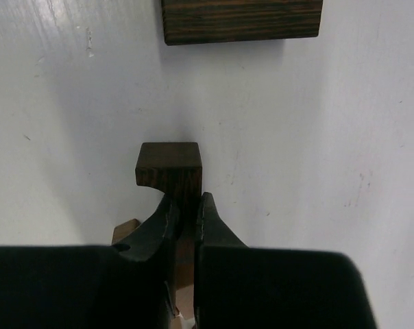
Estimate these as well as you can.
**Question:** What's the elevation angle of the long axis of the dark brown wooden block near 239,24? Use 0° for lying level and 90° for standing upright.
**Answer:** 1 degree

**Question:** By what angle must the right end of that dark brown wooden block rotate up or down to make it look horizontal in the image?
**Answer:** Turn it down by 1 degree

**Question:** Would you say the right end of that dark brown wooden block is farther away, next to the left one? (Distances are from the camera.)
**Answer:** Yes

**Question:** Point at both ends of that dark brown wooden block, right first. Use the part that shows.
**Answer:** 319,23 and 163,25

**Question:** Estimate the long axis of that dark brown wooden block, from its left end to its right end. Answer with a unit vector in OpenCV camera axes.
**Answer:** x=0.99, y=-0.08, z=0.14

